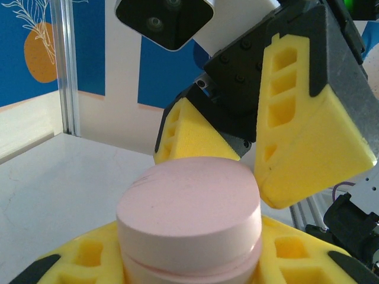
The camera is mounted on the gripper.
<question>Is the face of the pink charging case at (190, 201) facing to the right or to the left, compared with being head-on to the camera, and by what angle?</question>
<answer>3 deg left.</answer>
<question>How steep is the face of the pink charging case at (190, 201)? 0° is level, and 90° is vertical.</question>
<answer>14 deg.</answer>
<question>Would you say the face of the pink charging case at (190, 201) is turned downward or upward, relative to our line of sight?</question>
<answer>Up.</answer>
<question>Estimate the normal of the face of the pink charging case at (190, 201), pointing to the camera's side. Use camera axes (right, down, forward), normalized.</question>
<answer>(-0.03, -0.96, -0.28)</answer>
